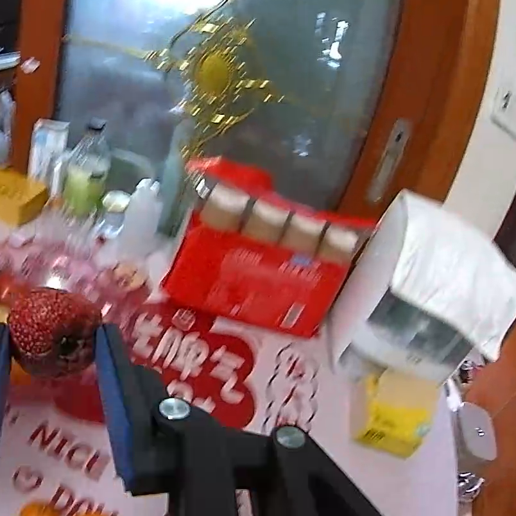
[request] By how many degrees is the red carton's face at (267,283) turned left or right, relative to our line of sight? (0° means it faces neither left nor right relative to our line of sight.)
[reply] 12° right
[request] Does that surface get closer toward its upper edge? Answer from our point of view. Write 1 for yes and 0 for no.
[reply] 1
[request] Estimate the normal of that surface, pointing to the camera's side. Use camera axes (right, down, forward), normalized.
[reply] [0.15, 0.52, -0.84]
